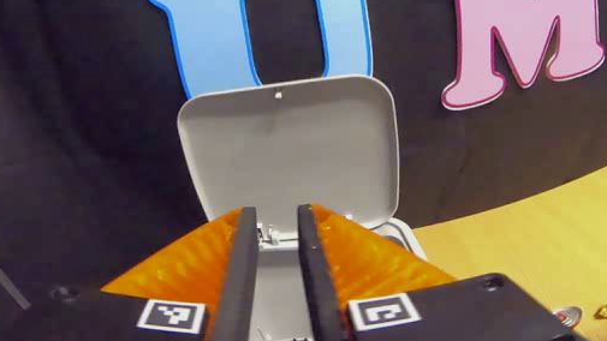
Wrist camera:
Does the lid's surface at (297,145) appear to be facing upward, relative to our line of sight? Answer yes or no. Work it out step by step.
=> Normal (right, down, forward): x=0.04, y=0.52, z=-0.85
Result: No
